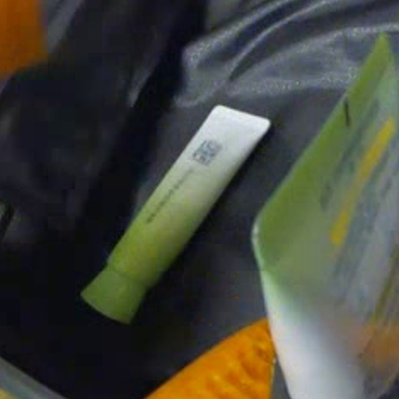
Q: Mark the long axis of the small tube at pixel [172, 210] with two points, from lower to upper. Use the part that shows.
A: [103, 314] and [246, 107]
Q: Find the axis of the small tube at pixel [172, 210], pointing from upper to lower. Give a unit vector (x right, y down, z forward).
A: x=-0.53, y=0.85, z=-0.07
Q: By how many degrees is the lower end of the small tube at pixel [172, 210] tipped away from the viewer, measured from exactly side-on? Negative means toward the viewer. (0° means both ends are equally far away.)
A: -2
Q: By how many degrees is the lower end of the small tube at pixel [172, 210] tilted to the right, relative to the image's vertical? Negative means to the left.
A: -35
